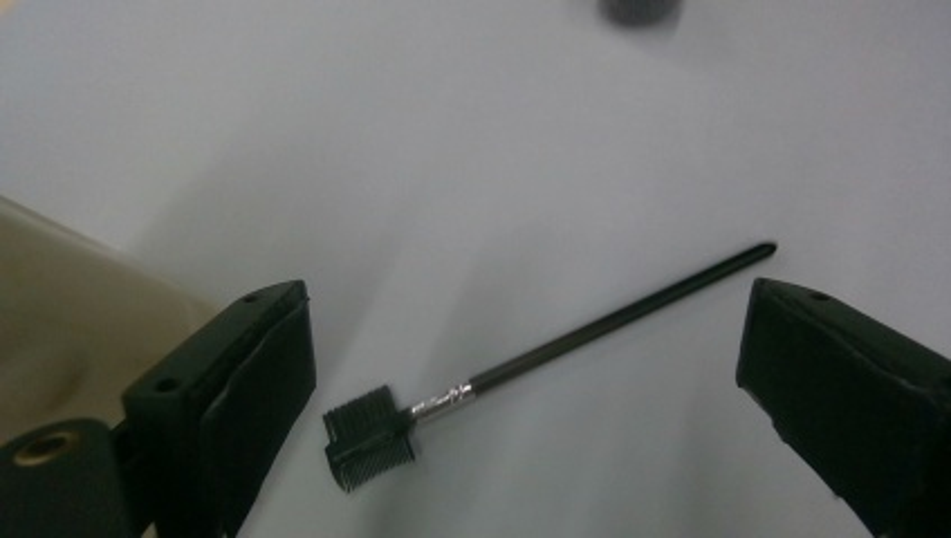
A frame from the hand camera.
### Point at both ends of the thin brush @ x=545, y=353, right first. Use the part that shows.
x=774, y=244 and x=326, y=456

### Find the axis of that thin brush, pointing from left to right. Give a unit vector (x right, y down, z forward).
(0.91, -0.40, 0.10)

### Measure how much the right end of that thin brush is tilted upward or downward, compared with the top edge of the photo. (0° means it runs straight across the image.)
Upward by 25°

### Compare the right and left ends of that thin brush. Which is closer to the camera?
The left end

